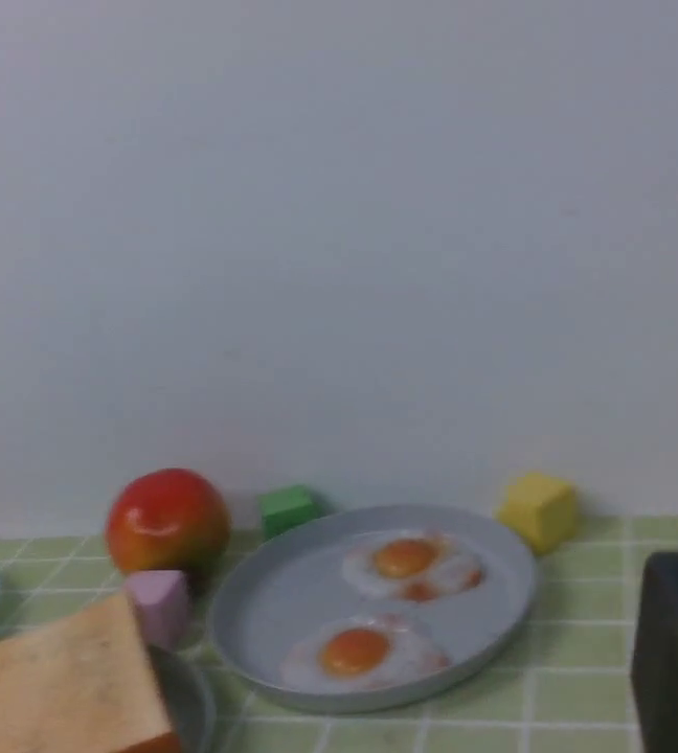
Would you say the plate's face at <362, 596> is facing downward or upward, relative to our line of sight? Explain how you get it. Normal (right, down, forward): x=-0.21, y=-0.92, z=-0.33
Result: Upward
